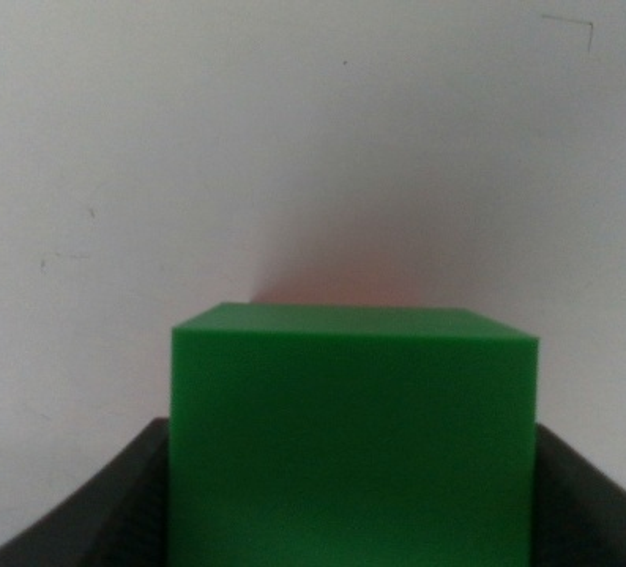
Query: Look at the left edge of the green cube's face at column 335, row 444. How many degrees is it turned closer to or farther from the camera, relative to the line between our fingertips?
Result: closer by 1°
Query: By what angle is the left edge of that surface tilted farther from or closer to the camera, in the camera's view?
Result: closer by 4°
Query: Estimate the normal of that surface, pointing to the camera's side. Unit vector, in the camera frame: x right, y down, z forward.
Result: (0.03, -0.07, -1.00)
